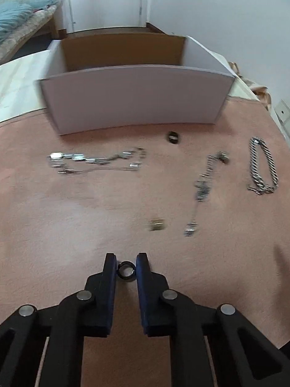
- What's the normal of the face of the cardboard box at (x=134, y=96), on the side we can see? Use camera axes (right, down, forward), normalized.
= (0.20, 0.90, -0.39)
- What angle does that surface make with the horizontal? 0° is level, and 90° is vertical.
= 89 degrees.
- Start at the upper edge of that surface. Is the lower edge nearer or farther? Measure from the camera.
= Farther.
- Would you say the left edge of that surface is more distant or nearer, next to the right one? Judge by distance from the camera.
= Nearer.
